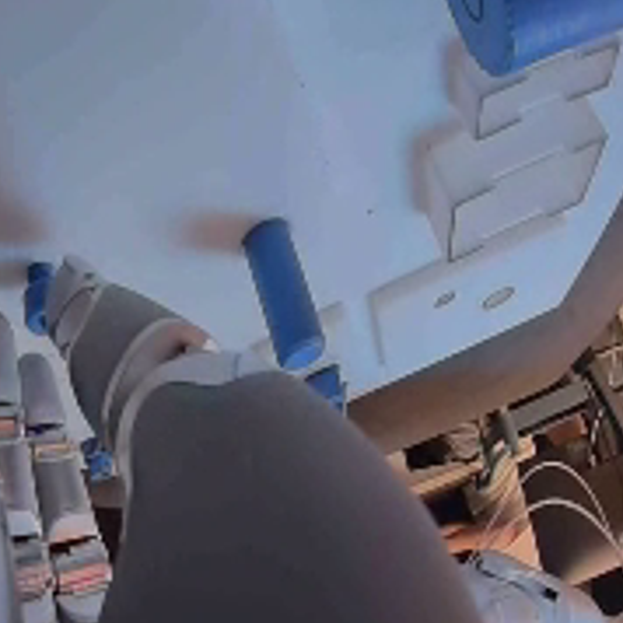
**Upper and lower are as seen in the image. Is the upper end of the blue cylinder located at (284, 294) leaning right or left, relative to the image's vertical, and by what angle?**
18° left.

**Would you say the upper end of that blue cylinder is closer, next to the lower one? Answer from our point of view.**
No.

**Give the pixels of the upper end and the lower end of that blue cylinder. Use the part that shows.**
(260, 222) and (306, 367)

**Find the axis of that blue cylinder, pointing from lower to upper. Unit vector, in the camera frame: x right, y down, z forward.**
(-0.34, -0.83, 0.43)

